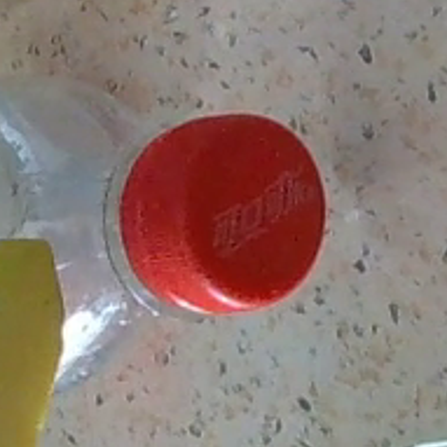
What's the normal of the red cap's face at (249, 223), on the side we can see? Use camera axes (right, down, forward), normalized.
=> (0.46, -0.06, -0.89)
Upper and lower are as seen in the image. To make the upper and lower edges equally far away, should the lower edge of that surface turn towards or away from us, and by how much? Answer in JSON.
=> {"turn": "away", "degrees": 4}
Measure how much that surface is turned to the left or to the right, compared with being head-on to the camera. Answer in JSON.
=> {"direction": "right", "degrees": 29}
